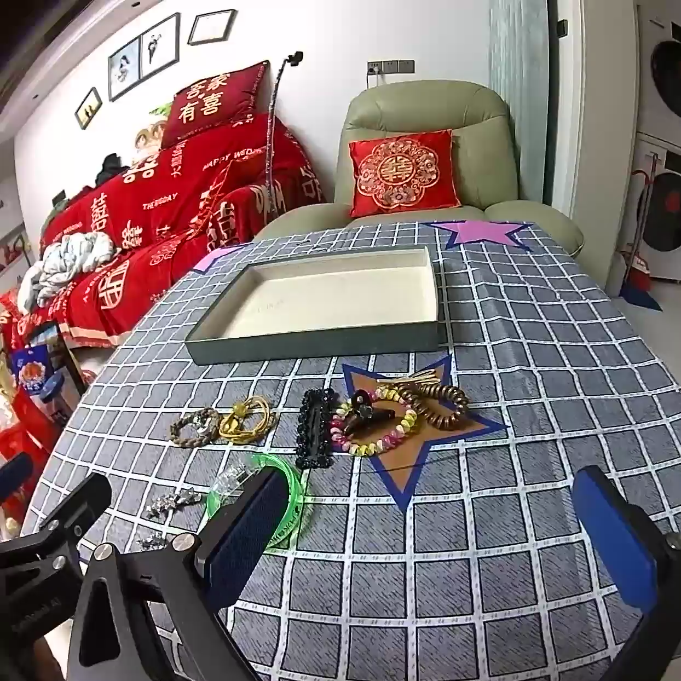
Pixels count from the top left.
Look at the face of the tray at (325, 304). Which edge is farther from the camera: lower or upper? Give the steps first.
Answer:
Normal (right, down, forward): (-0.18, -0.80, -0.58)
Result: upper
